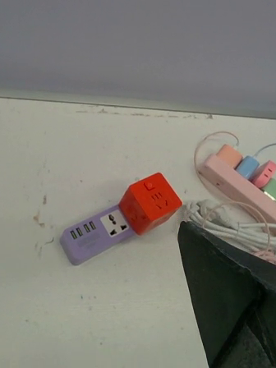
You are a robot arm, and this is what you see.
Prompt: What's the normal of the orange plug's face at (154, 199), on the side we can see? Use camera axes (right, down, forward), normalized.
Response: x=0.30, y=-0.45, z=-0.84

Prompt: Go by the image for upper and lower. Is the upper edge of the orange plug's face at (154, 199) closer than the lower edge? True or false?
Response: false

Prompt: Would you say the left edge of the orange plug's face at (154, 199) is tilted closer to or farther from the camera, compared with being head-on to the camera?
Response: closer

